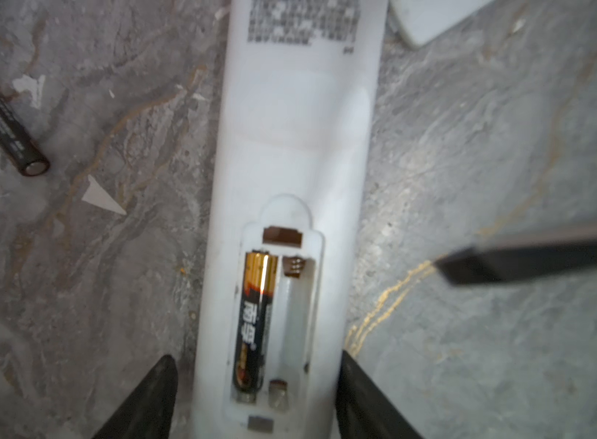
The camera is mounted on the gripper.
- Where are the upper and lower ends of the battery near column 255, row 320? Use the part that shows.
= column 262, row 251 and column 245, row 402
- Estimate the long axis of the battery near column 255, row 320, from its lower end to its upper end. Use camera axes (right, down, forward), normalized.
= [0.12, -0.99, 0.01]
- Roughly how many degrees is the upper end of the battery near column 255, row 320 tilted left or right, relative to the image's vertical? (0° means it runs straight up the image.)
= 6 degrees right.
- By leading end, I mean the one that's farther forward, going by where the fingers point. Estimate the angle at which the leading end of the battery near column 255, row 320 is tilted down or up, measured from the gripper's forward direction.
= 65 degrees up.
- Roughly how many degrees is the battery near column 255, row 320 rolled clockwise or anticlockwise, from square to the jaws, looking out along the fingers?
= 8 degrees clockwise.
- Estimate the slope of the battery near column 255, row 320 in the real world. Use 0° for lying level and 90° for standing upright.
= 2 degrees.
